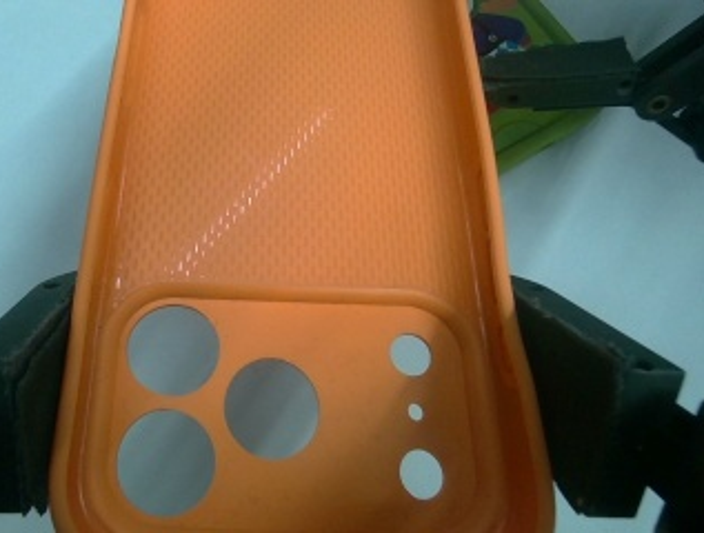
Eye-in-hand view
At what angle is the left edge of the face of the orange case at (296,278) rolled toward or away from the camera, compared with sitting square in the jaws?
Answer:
0 degrees.
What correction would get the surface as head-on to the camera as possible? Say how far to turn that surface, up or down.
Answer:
Turn it down by 20 degrees.
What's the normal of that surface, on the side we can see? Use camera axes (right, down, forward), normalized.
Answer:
[0.22, -0.36, -0.91]
